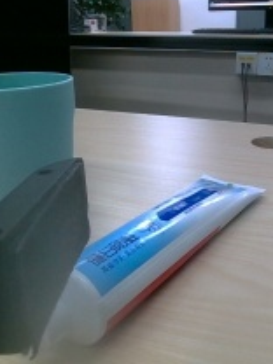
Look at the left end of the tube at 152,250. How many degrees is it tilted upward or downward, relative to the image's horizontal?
downward by 38 deg
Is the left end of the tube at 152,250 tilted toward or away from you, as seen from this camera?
toward me
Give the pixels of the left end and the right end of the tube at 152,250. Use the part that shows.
38,340 and 250,173
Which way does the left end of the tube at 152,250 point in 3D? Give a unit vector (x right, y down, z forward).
x=-0.59, y=0.29, z=-0.75
